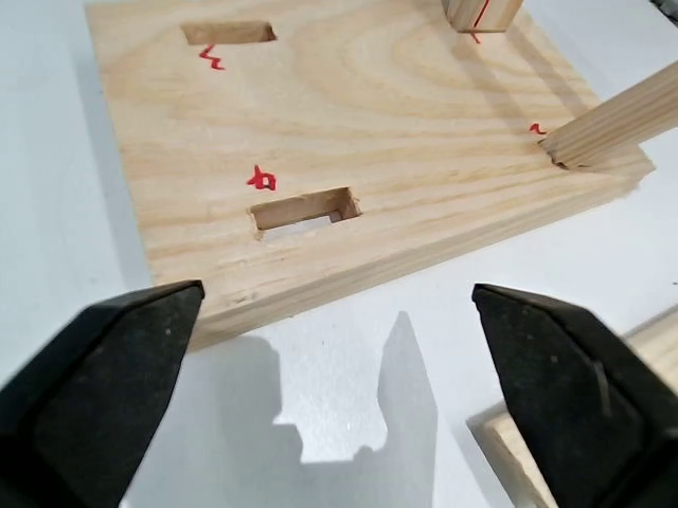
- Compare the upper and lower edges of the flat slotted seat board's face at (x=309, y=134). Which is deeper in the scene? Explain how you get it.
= Normal (right, down, forward): (0.20, -0.41, -0.89)
Result: Upper.
